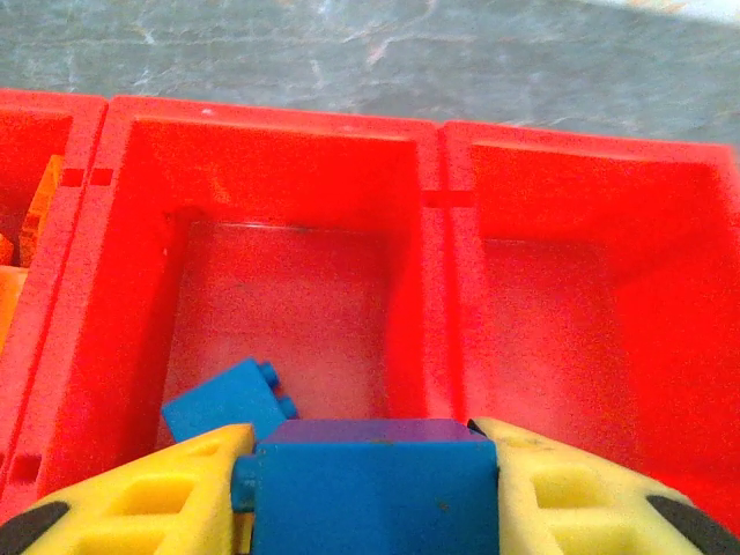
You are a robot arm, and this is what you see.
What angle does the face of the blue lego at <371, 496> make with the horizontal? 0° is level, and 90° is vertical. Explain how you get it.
Normal (right, down, forward): (0.06, -0.16, -0.98)
Up: (0.11, -0.37, -0.92)
Result: 13°
